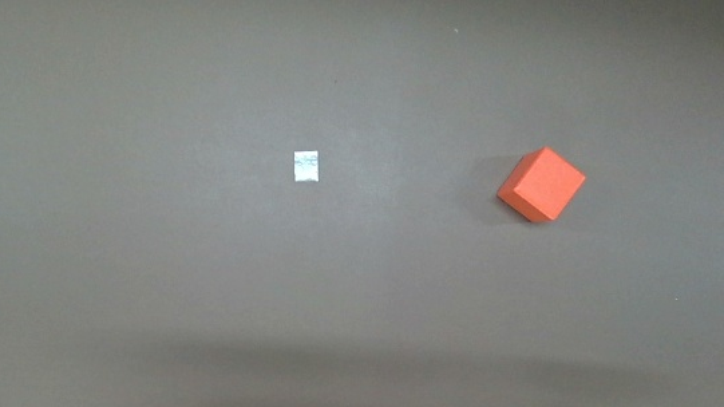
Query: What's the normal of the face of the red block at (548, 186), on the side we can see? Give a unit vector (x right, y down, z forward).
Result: [0.01, -0.04, -1.00]
